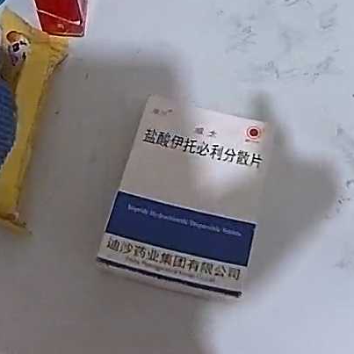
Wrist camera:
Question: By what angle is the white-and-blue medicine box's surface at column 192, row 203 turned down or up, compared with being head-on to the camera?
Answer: 16° up

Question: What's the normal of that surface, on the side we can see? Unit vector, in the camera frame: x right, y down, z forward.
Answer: (0.01, -0.32, -0.95)

